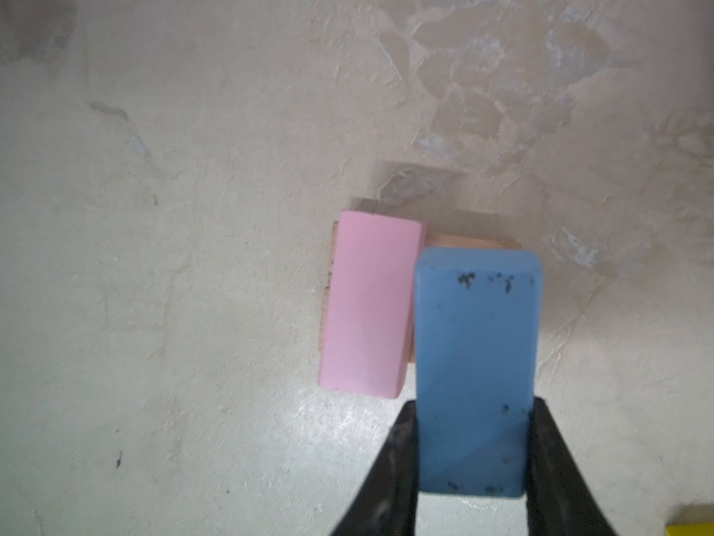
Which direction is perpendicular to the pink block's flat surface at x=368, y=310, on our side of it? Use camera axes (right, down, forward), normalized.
(-0.33, 0.12, -0.94)
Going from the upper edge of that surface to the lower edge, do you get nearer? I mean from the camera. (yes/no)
no
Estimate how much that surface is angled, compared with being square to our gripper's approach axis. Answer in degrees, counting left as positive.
1
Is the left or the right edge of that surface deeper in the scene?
left
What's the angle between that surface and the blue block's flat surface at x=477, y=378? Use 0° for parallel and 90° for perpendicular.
11 degrees
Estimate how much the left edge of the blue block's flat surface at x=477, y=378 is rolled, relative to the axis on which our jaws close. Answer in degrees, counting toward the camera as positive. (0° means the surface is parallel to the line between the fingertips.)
-1
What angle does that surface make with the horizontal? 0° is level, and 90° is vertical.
11 degrees
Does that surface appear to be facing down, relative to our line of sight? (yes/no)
yes
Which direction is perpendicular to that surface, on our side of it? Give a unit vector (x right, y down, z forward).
(-0.32, 0.31, -0.90)
